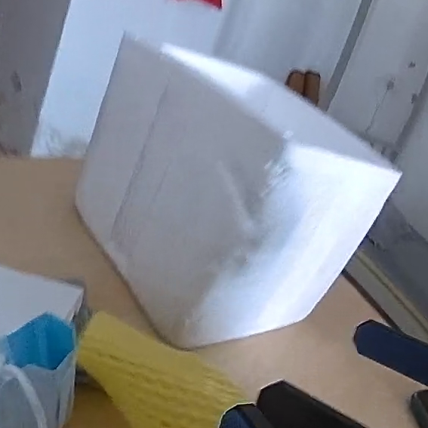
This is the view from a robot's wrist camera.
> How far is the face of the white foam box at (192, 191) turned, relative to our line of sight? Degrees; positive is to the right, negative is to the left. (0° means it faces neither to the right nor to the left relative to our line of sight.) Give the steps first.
Normal (right, down, forward): [-0.68, 0.01, -0.73]
Result: -45
